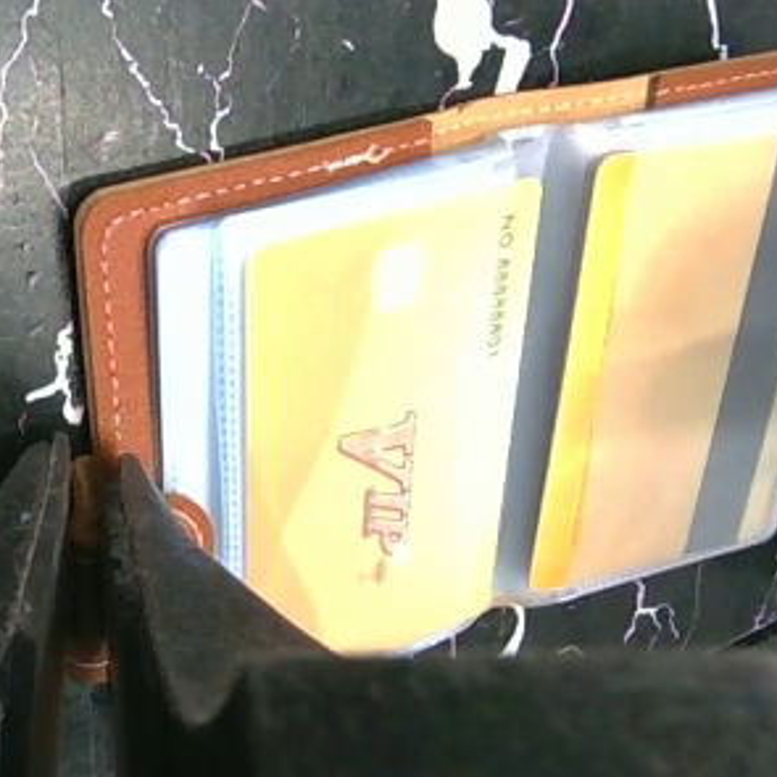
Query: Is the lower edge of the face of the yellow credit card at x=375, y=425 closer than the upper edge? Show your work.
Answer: Normal (right, down, forward): (0.60, 0.40, -0.69)
Result: No.
